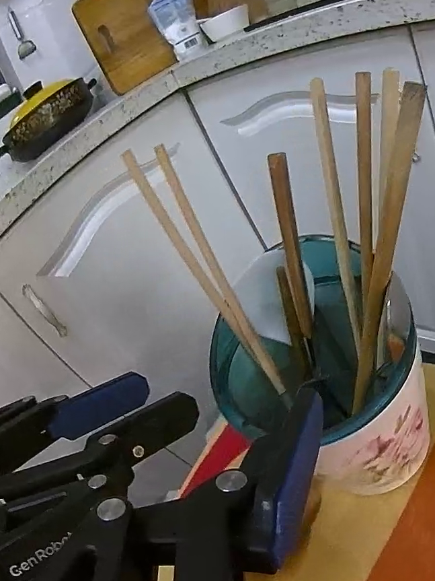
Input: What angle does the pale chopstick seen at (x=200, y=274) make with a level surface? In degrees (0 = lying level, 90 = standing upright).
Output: 77 degrees
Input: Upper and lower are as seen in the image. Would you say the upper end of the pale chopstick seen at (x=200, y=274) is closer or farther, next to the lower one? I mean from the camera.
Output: closer
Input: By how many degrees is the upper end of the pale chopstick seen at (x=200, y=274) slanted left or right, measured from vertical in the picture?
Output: 35 degrees left
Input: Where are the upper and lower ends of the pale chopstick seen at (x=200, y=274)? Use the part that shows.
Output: (x=123, y=152) and (x=287, y=391)
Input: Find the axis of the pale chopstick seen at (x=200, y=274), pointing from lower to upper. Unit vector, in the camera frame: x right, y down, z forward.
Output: (-0.56, -0.77, -0.31)
